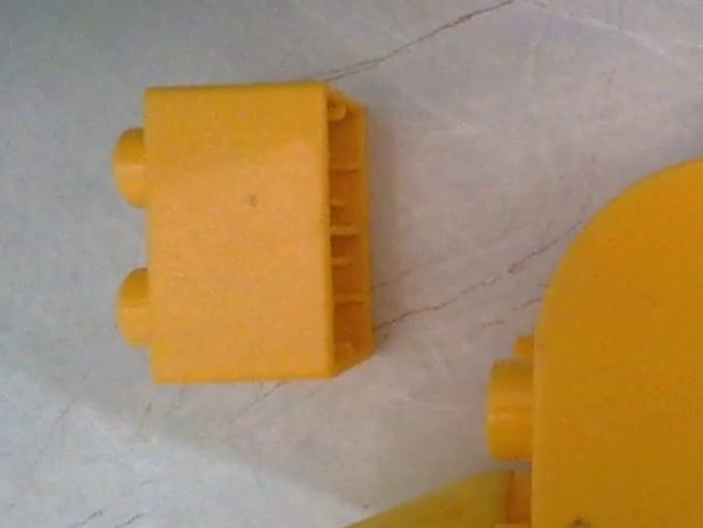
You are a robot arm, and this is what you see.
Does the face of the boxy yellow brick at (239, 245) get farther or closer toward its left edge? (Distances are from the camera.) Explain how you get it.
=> Normal (right, down, forward): [-0.30, 0.01, -0.95]
Result: Farther
